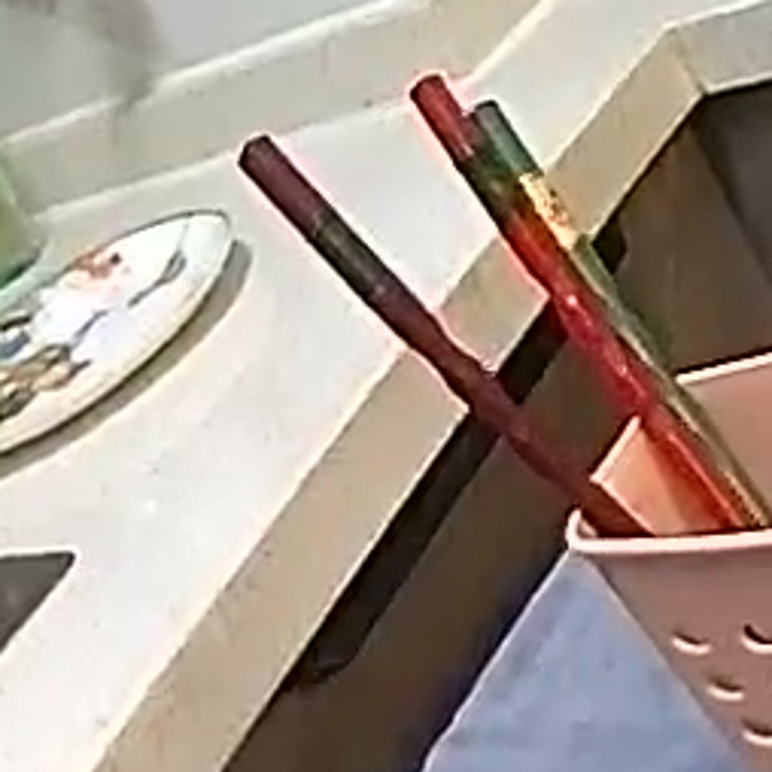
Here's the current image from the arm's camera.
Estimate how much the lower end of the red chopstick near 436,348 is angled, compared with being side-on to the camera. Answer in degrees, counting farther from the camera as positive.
6
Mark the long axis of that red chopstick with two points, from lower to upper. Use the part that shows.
636,544 and 245,143
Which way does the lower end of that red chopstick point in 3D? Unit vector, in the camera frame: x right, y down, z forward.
x=0.71, y=0.70, z=0.10
